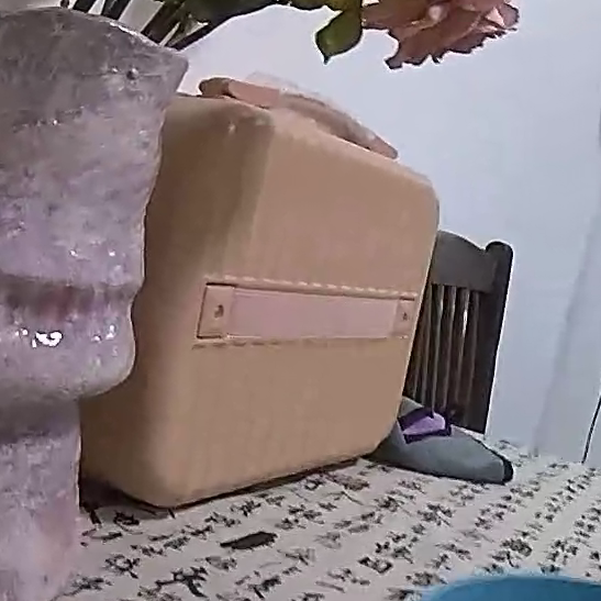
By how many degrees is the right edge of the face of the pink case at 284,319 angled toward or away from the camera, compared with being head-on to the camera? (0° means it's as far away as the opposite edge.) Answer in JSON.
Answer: {"direction": "away", "degrees": 55}
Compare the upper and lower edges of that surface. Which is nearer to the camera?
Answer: the upper edge
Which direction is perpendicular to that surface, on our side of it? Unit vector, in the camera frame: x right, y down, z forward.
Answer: x=0.82, y=0.20, z=-0.54
